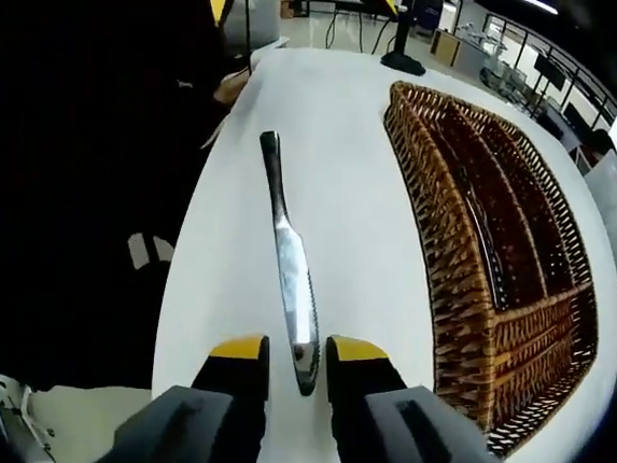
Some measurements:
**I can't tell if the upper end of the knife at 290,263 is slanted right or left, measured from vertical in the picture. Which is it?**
Left.

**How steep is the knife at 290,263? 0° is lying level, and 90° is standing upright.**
0 degrees.

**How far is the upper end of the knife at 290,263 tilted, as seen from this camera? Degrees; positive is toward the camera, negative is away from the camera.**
-32

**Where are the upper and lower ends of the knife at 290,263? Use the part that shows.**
267,131 and 315,394

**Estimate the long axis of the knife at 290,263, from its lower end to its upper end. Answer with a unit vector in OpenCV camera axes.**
(-0.20, -0.85, 0.49)

